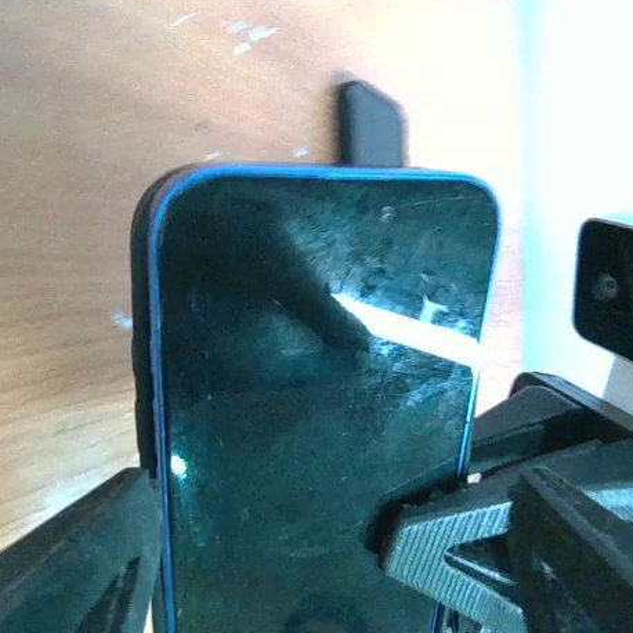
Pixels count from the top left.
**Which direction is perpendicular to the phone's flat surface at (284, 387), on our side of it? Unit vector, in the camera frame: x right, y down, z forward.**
(0.39, 0.32, -0.86)

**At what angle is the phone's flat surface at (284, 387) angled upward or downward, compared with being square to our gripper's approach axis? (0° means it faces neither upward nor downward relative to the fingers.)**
Upward by 6°

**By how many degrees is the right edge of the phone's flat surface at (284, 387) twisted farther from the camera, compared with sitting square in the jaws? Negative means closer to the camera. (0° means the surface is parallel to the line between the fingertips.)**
25

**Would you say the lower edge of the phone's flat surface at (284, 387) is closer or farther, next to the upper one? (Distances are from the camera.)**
Farther

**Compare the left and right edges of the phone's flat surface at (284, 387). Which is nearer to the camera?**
The left edge

